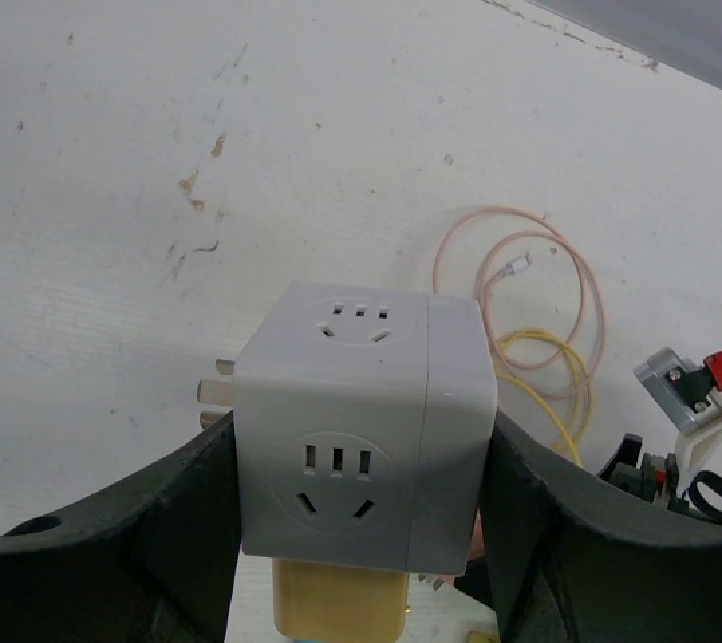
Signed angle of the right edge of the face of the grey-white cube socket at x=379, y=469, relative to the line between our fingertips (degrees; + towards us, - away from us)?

4

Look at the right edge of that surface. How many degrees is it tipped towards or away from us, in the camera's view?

6° towards

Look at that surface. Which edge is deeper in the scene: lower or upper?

lower

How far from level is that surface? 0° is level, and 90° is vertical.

37°

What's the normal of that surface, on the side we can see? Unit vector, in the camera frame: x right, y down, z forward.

x=-0.12, y=0.36, z=-0.93

